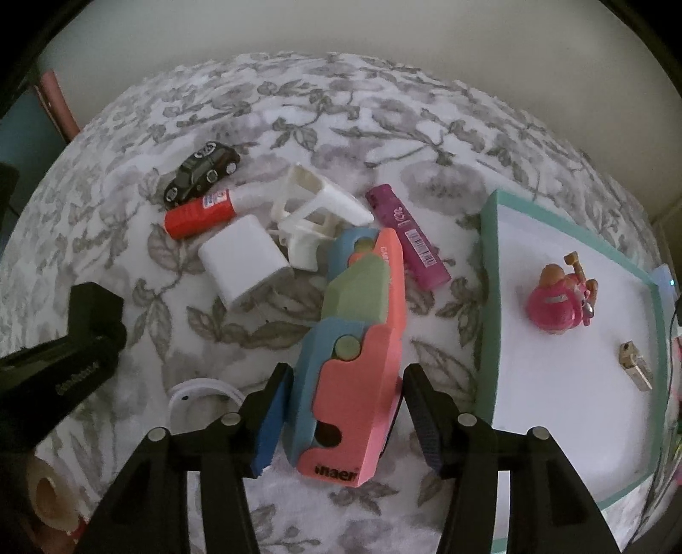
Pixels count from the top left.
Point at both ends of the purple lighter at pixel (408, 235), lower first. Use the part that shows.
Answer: (438, 286) and (376, 185)
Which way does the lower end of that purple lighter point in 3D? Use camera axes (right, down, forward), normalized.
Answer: [0.40, 0.84, -0.37]
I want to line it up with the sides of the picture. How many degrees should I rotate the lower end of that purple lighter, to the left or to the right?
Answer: Turn it to the left by 32°.
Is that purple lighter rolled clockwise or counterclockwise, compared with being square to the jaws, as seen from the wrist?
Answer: Counterclockwise.
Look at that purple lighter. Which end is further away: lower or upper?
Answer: The upper end.
